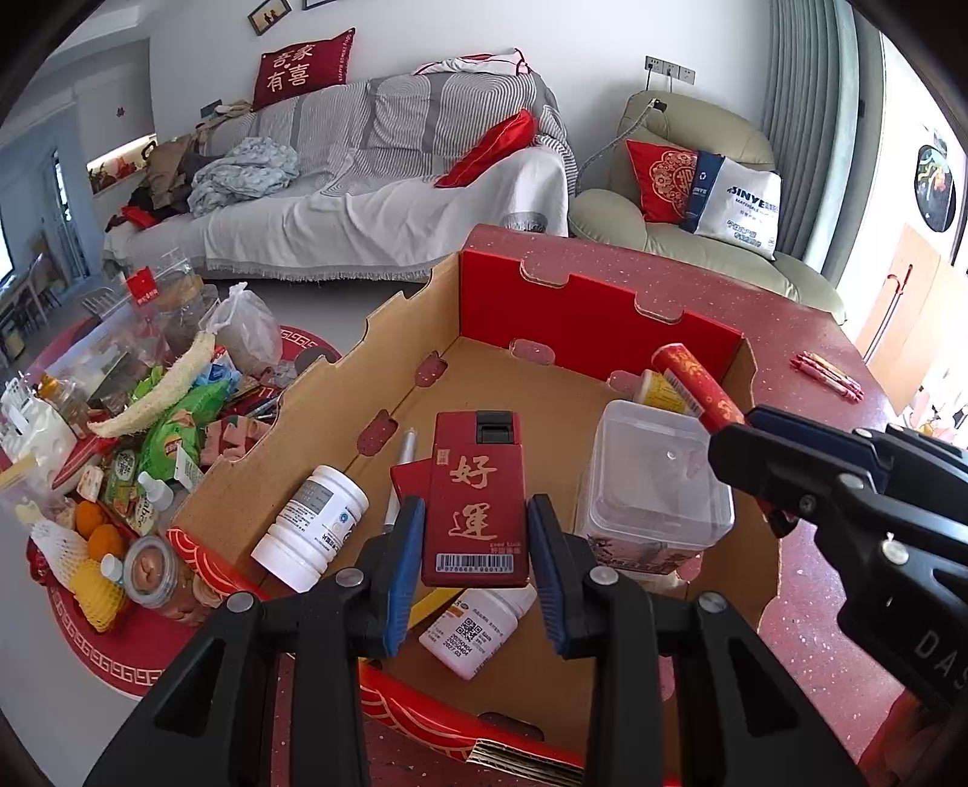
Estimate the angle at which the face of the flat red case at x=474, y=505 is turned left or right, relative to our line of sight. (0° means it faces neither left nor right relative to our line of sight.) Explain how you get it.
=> Normal (right, down, forward): [-0.02, -0.70, -0.72]
Result: left by 3°
